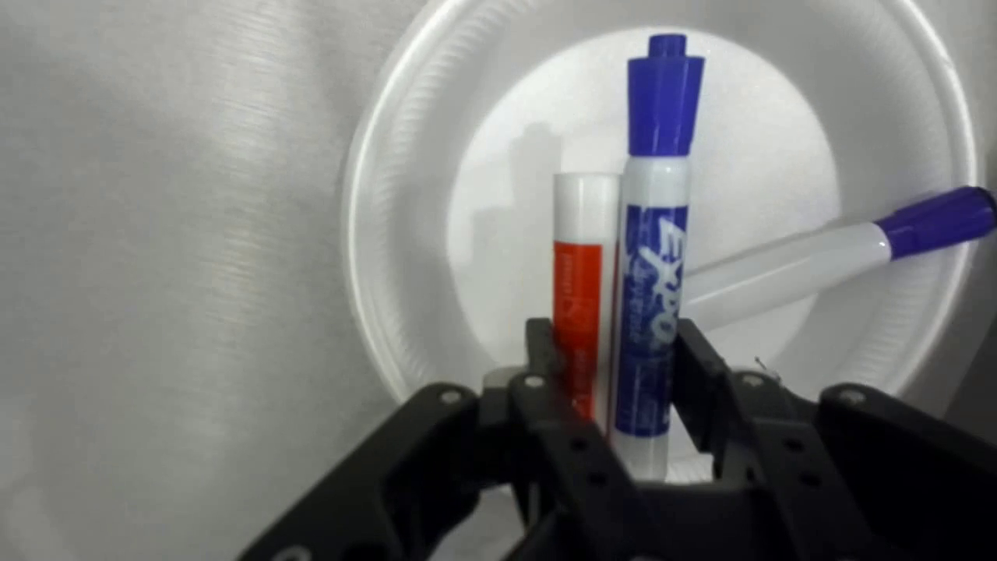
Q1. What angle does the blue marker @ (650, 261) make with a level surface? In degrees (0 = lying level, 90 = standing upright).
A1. 4°

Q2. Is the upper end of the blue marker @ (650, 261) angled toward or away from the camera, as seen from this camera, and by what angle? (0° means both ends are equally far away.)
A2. 11° toward the camera

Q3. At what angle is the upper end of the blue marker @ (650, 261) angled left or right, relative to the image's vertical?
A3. 4° right

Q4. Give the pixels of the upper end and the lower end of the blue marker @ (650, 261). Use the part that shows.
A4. (666, 35) and (636, 478)

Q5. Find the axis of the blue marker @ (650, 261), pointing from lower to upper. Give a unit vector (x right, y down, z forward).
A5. x=0.01, y=-0.98, z=-0.21

